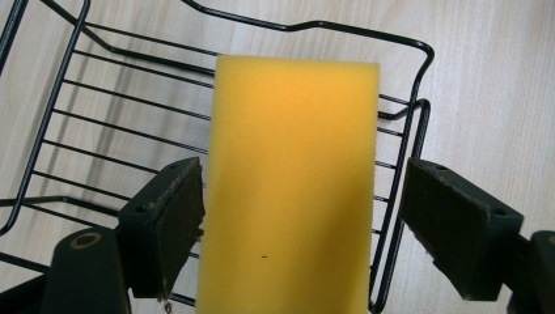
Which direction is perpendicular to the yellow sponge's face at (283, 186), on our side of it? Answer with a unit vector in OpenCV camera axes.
(-0.02, -0.07, -1.00)

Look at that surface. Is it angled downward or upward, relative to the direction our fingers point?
Up

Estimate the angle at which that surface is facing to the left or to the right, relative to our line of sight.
0°

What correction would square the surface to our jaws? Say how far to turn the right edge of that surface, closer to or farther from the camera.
Turn it farther from the camera by 1°

